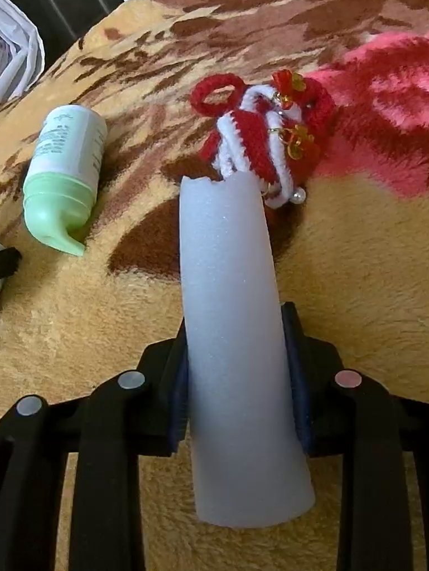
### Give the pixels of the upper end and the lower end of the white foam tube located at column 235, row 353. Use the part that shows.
column 217, row 174 and column 256, row 527

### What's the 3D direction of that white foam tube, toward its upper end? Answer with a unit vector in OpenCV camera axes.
[-0.08, -0.94, 0.33]

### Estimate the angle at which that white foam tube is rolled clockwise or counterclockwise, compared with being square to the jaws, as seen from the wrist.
counterclockwise by 9 degrees

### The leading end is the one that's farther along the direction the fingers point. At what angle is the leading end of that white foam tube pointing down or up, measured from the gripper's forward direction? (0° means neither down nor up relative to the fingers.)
up by 47 degrees

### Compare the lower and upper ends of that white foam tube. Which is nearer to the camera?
the lower end

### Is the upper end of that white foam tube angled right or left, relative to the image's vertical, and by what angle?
left by 6 degrees

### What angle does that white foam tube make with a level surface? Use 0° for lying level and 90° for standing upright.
8 degrees

